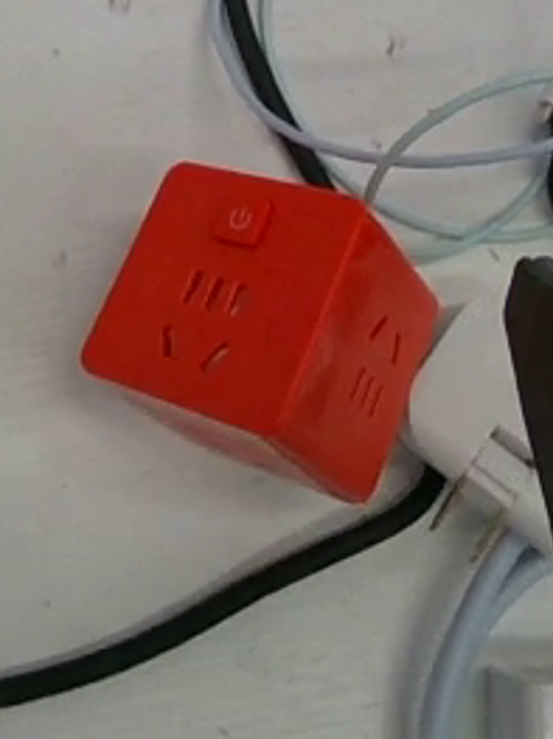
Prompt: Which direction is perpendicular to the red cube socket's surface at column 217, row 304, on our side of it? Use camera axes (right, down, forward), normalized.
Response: [-0.39, -0.32, -0.86]

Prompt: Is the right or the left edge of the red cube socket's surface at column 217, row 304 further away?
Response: Left

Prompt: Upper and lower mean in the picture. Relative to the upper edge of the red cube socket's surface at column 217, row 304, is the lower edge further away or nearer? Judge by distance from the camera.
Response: Nearer

